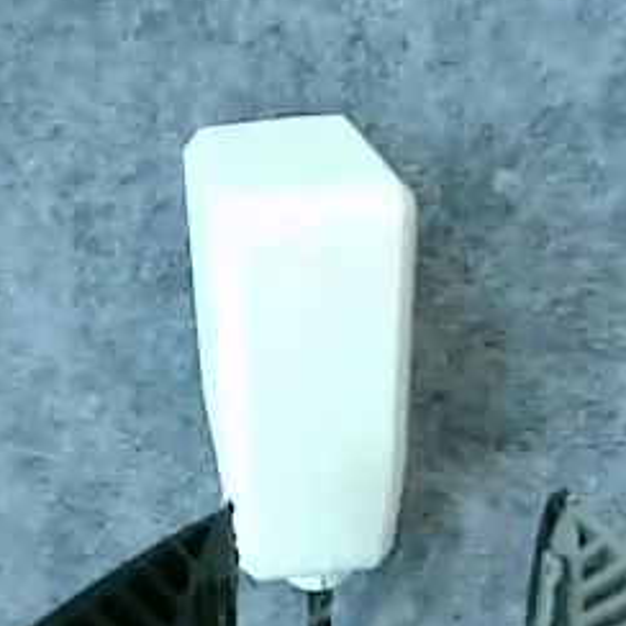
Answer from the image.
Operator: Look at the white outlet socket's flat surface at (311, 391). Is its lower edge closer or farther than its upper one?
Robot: farther
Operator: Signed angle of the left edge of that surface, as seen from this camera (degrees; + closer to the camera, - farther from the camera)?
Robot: 3
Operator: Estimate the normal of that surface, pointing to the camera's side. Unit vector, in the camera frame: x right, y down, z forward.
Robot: (0.05, 0.42, -0.91)
